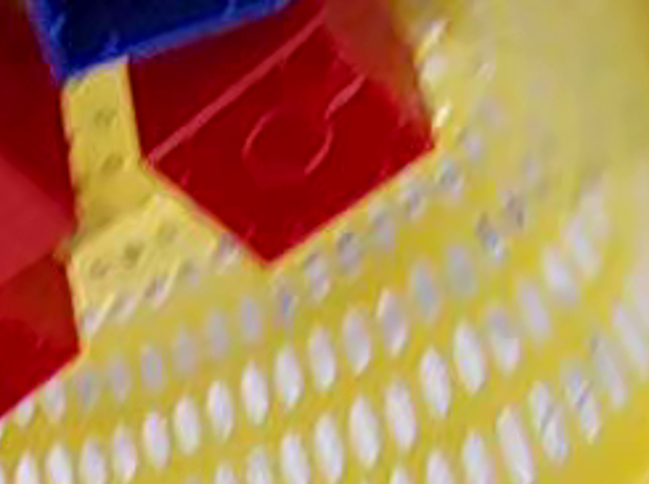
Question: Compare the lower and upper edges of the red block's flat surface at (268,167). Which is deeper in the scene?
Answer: Lower

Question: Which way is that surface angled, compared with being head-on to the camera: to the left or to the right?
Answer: Right

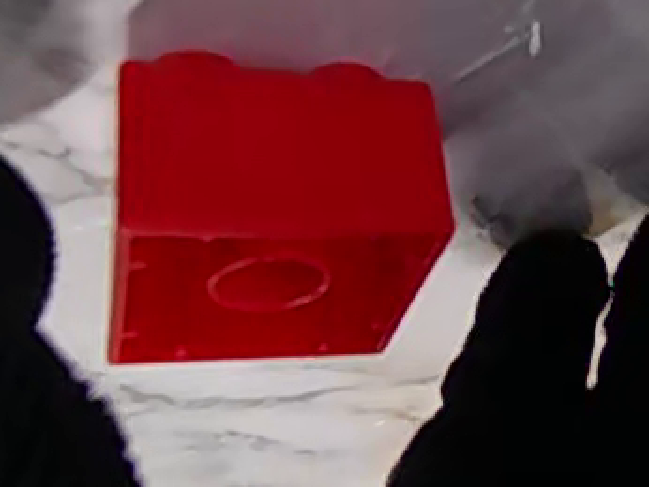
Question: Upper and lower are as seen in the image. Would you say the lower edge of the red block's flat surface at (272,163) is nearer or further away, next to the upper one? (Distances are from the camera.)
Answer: Nearer

